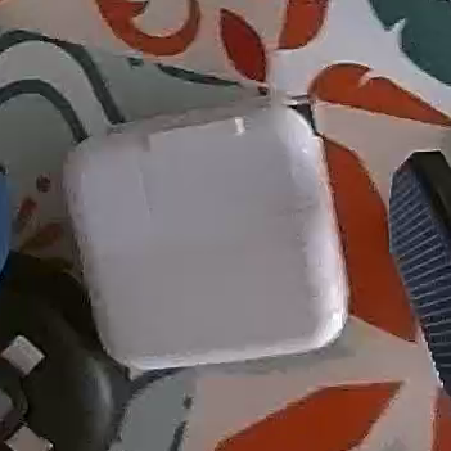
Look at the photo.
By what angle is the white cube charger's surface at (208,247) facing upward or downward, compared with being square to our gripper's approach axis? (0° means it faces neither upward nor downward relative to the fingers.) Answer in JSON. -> {"direction": "up", "degrees": 18}
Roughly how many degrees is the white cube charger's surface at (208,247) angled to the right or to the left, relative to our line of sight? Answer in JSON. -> {"direction": "left", "degrees": 9}
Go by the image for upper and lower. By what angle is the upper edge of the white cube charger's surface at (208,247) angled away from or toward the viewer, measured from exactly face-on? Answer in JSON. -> {"direction": "toward", "degrees": 17}
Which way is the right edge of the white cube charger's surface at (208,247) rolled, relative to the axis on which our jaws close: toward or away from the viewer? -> toward
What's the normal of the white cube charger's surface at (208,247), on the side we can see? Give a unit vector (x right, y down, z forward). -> (-0.13, 0.26, -0.96)
